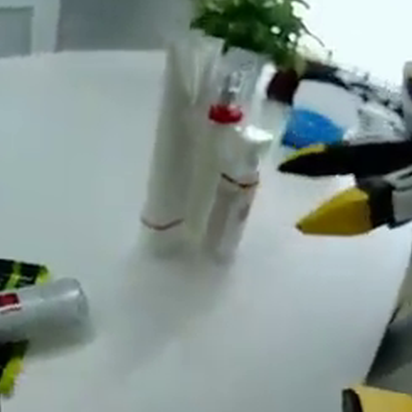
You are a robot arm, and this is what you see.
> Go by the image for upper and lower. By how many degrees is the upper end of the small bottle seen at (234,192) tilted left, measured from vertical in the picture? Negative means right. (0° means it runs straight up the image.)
-15
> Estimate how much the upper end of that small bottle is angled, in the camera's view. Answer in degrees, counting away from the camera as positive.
-25
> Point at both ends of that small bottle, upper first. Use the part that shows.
(252,126) and (216,259)
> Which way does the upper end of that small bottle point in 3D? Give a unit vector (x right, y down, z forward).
(0.21, -0.87, -0.45)
